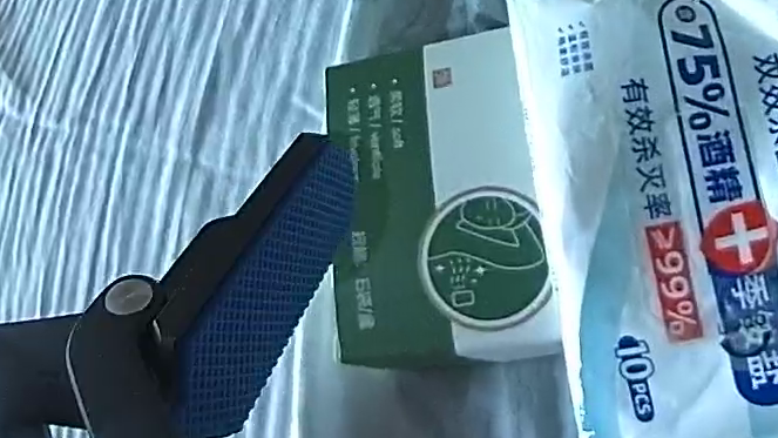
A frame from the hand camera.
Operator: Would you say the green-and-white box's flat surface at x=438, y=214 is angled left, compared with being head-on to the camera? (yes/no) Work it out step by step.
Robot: Normal (right, down, forward): (-0.43, -0.22, -0.87)
Result: Yes.
